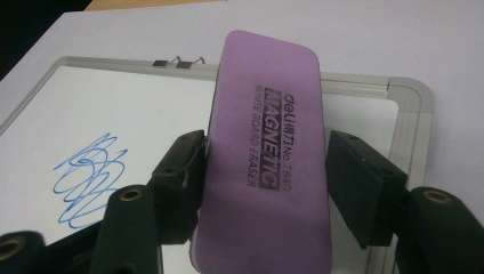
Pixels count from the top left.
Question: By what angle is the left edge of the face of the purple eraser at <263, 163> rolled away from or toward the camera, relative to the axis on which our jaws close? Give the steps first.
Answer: Normal (right, down, forward): x=0.15, y=-0.39, z=-0.91
Line between the fingertips: x=1.00, y=0.01, z=0.01
Result: toward the camera by 8 deg

